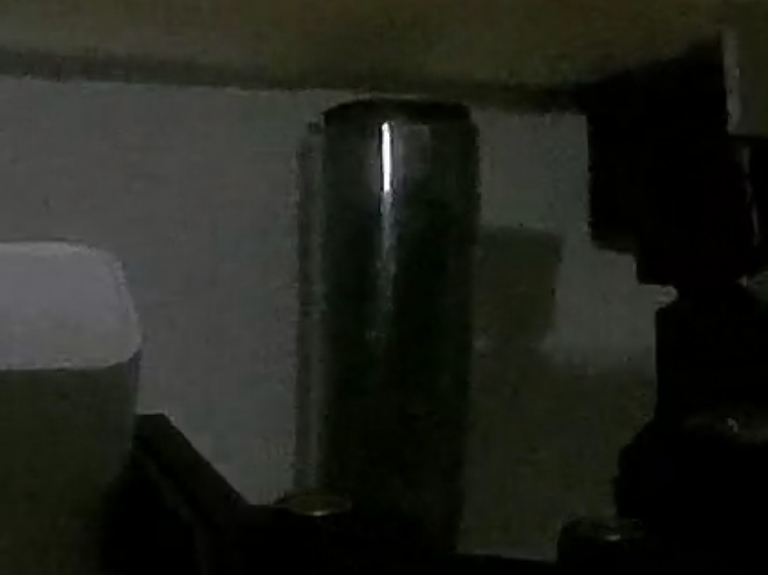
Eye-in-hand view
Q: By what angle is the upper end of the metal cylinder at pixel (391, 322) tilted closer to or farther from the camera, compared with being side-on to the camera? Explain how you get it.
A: Ends: upper (381, 98); lower (391, 546)
Axis, lower to upper (right, down, forward): (-0.04, -1.00, -0.08)
Result: 6 degrees closer to the camera.
